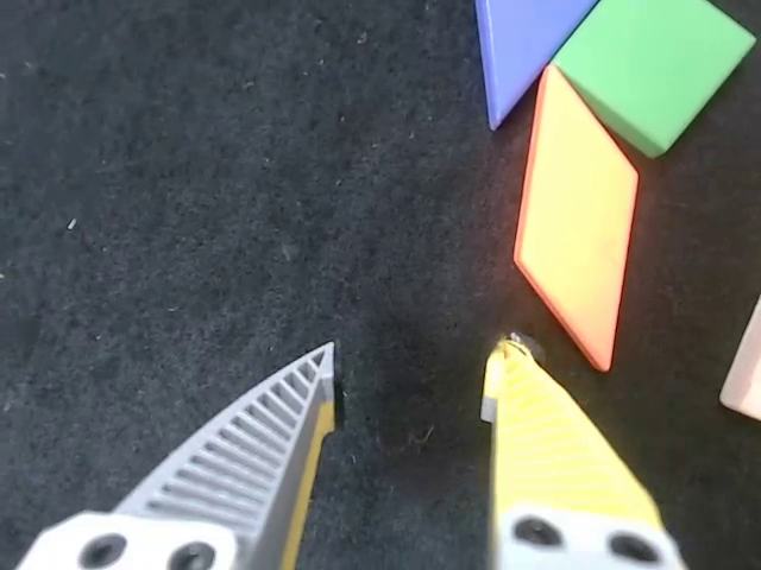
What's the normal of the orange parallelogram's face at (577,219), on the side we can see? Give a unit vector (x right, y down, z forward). (0.05, -0.02, -1.00)
